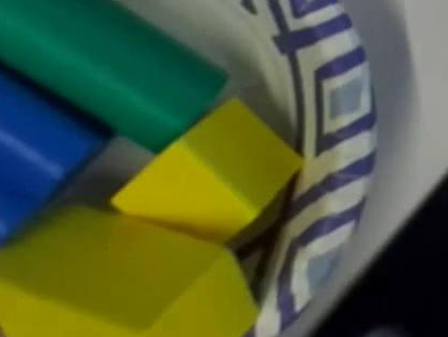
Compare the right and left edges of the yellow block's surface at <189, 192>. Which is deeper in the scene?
Left
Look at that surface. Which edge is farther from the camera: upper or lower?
Lower
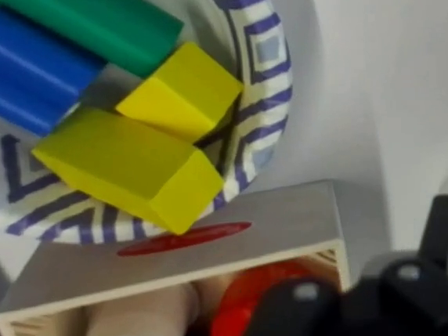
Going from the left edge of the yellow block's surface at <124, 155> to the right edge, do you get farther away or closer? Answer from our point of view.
Closer
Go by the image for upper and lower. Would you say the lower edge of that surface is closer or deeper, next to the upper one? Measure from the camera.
Closer
